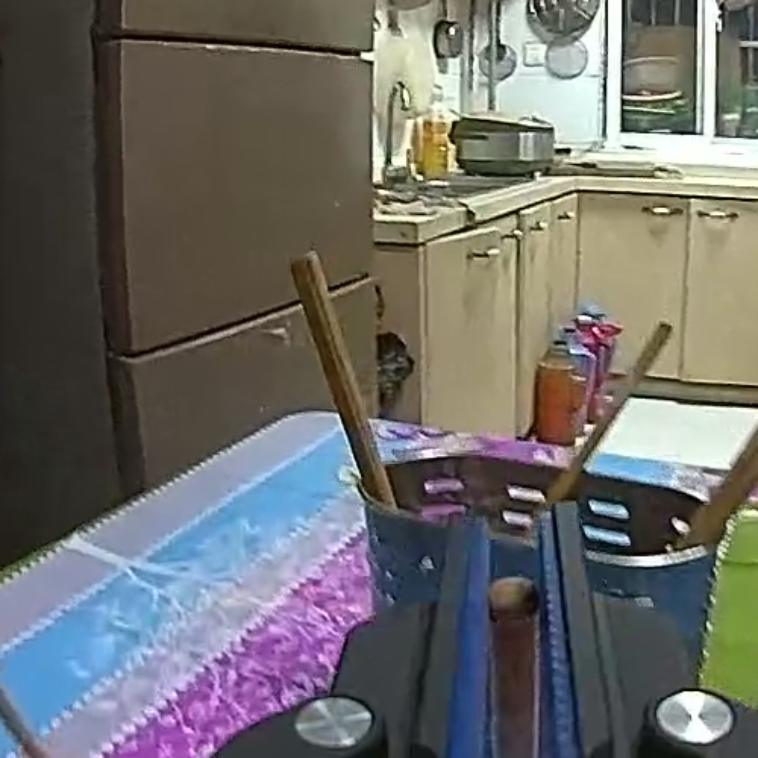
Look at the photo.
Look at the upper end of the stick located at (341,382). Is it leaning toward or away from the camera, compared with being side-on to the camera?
Toward
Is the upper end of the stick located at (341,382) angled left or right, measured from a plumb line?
Left
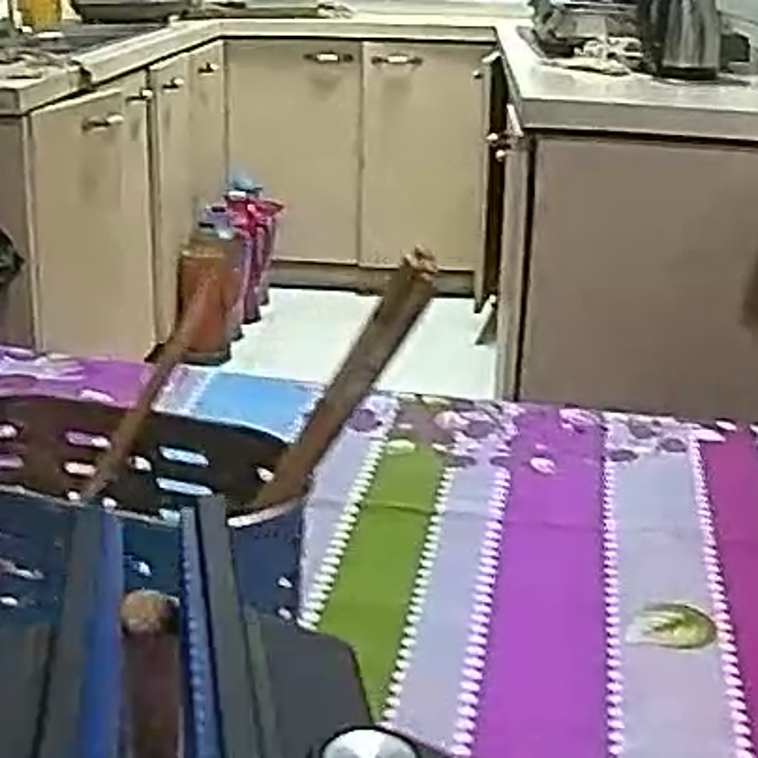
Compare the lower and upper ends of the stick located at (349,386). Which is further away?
Lower
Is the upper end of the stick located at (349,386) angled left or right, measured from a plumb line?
Right
